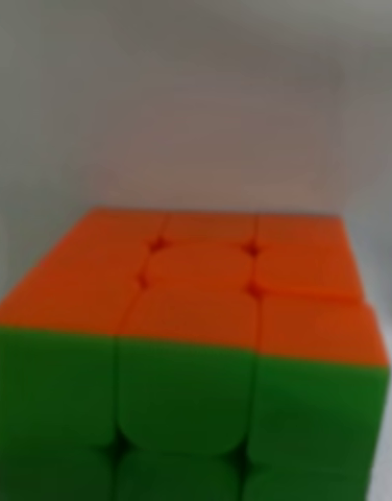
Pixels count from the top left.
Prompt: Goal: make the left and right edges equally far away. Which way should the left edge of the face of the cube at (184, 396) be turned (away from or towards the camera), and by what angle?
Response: turn it towards the camera by 11 degrees

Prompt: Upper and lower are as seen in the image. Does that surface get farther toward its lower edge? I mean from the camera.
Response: yes

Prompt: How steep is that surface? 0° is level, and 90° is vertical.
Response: 3 degrees

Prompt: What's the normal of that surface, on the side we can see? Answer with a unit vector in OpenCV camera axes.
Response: x=-0.14, y=0.35, z=-0.93

